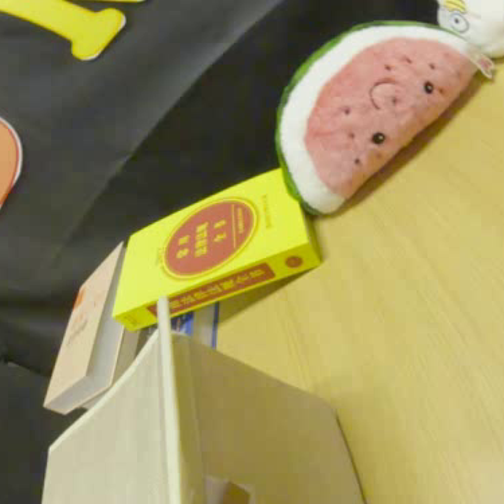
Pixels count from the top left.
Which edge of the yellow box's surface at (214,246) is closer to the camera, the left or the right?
right
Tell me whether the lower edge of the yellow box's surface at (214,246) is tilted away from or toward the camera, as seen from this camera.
toward
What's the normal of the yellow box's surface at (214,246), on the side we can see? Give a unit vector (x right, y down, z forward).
(-0.43, -0.61, -0.66)
